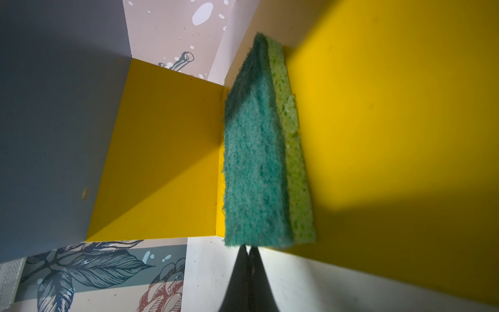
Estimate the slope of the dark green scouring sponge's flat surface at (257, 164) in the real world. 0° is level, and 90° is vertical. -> 4 degrees
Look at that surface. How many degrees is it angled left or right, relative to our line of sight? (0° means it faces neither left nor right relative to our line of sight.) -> 59 degrees left
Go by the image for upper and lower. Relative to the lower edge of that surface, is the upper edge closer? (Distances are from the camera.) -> No
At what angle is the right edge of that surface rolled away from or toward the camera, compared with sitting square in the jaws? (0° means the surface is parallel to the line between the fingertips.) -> 62 degrees toward
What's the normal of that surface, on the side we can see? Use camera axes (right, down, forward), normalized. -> (-0.88, -0.11, -0.46)
